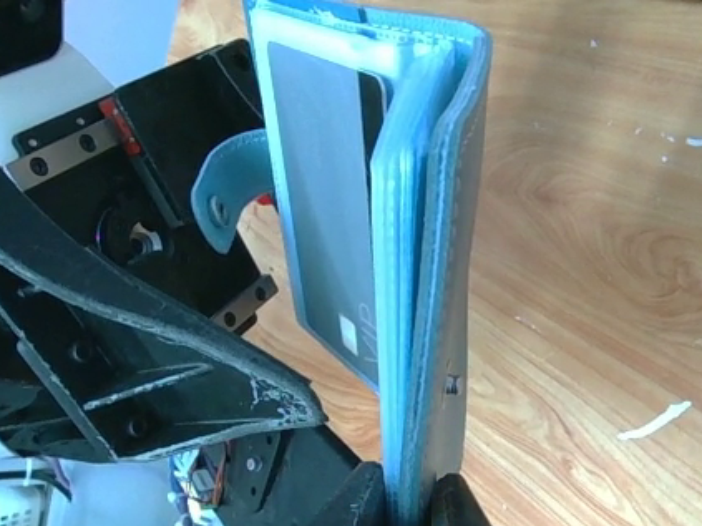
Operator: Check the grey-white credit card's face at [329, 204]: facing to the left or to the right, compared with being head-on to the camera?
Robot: To the left.
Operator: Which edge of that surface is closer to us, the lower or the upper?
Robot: The upper edge.
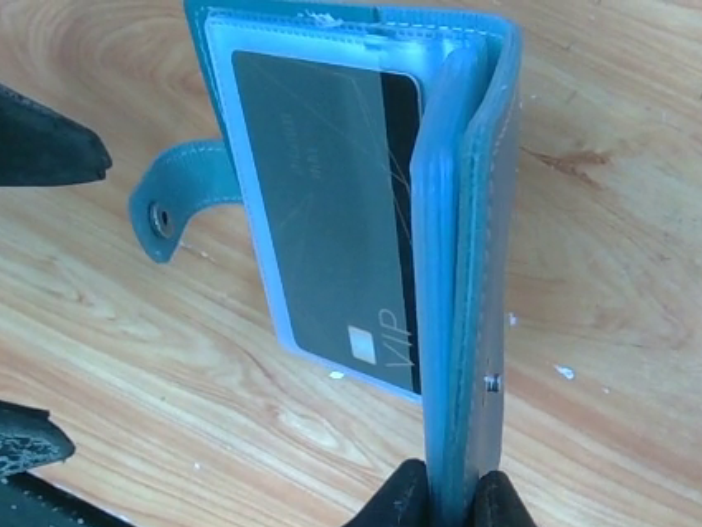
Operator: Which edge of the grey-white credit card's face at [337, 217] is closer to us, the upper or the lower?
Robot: The upper edge.
